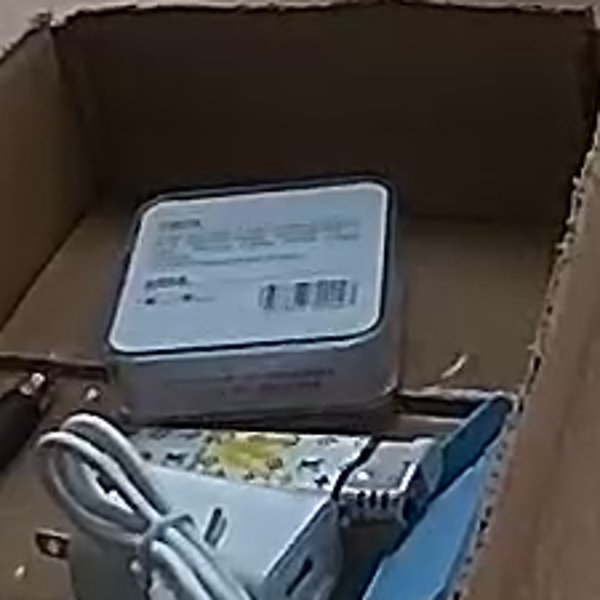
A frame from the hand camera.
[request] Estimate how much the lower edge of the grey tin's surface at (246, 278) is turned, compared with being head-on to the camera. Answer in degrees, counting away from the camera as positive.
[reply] -55
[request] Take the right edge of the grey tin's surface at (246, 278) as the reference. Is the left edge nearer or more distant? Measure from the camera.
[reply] More distant.
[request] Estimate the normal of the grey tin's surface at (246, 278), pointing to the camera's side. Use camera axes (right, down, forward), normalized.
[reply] (-0.16, -0.79, -0.58)
